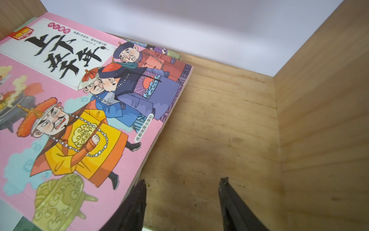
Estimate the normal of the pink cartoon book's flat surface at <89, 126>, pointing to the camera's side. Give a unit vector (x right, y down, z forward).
[0.10, -0.44, -0.89]
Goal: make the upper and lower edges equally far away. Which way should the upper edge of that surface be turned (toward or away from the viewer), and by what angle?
Turn it 26° toward the viewer.
